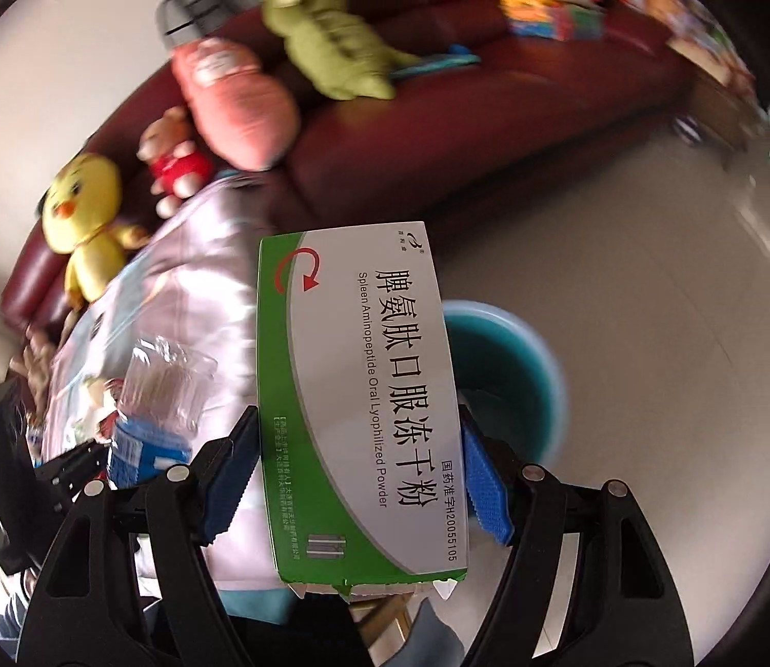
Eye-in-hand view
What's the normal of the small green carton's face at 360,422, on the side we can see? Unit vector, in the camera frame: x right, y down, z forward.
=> (-0.05, -0.33, -0.94)
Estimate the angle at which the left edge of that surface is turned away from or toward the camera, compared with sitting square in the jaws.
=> 8° away
